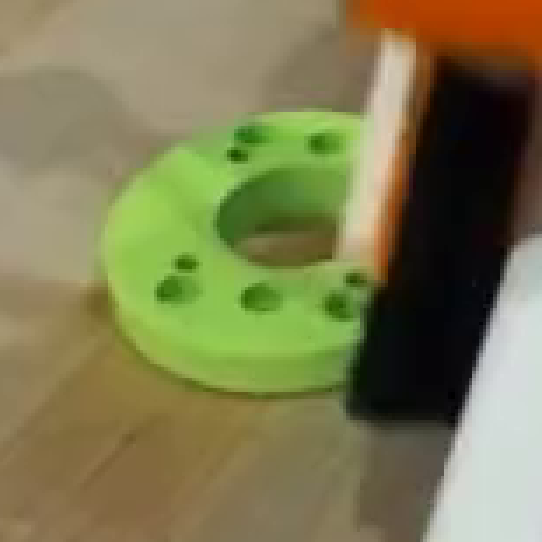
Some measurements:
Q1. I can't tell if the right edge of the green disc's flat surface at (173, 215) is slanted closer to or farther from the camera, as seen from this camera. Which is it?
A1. Closer

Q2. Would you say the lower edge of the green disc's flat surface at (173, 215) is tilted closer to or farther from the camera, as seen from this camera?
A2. Closer

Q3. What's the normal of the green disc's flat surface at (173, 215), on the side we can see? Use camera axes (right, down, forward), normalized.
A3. [-0.10, -0.67, -0.73]

